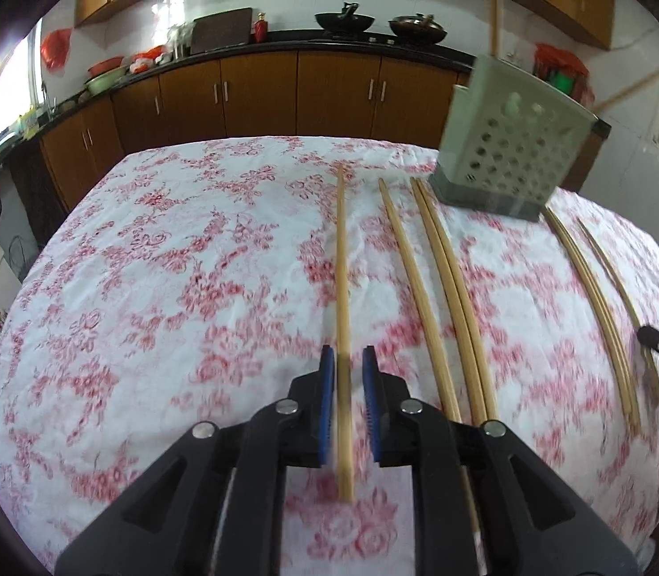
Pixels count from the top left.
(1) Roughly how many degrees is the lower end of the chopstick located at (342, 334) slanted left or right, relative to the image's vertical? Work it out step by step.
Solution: Ends: lower (346, 501); upper (340, 164)
Result: right by 1 degree
